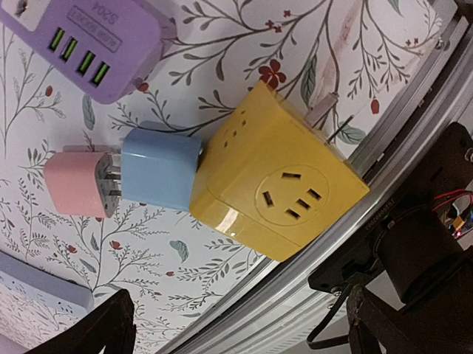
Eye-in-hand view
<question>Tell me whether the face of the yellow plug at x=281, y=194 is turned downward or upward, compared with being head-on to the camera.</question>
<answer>down</answer>
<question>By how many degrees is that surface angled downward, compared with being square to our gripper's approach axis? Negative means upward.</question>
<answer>7</answer>
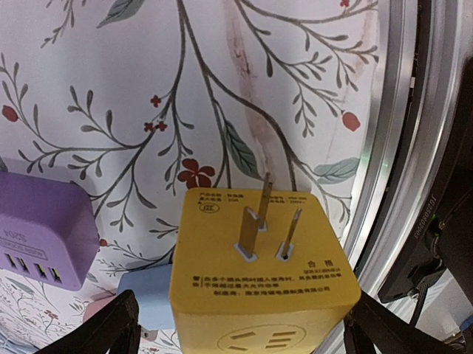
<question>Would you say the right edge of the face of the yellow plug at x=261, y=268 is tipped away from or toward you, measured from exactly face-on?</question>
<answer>away</answer>
